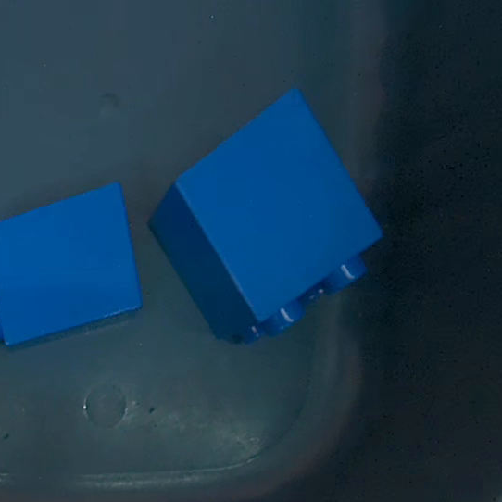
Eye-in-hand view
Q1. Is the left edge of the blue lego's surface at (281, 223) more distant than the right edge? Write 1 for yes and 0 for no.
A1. 0

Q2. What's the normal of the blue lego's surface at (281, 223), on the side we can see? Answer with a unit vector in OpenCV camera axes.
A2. x=0.28, y=-0.20, z=-0.94

